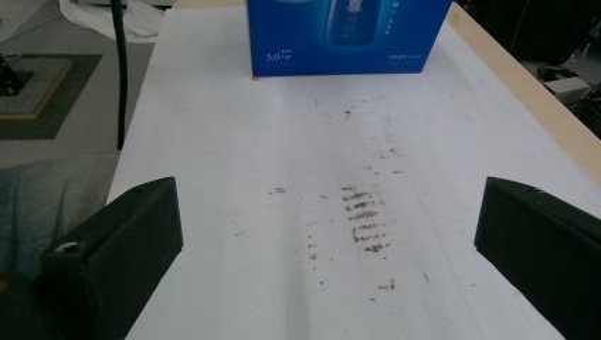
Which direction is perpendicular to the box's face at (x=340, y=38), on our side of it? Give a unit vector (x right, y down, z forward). [0.12, 0.77, -0.62]
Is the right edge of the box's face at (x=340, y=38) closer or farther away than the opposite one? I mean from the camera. farther away
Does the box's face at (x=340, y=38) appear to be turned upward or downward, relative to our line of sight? downward
